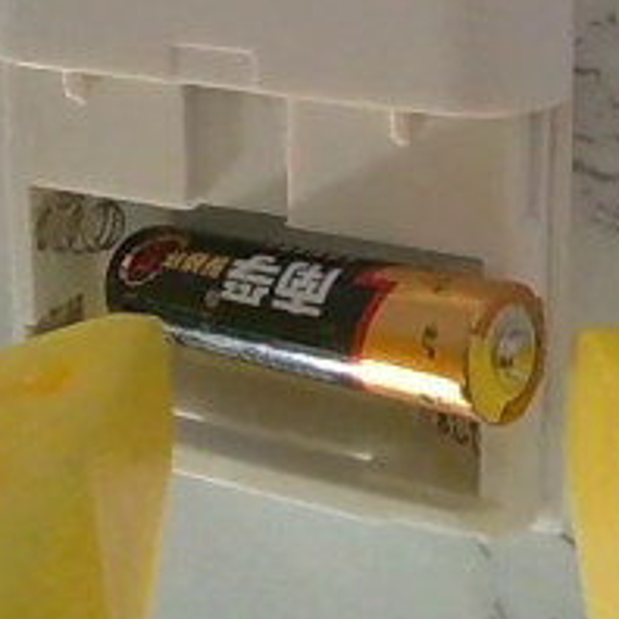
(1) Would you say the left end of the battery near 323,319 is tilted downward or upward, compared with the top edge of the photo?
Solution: upward
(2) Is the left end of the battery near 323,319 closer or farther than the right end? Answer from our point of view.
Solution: farther
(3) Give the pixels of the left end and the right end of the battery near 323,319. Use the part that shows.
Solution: 107,268 and 541,369
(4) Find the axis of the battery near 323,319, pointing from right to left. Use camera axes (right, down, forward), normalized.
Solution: x=-0.85, y=-0.19, z=0.50
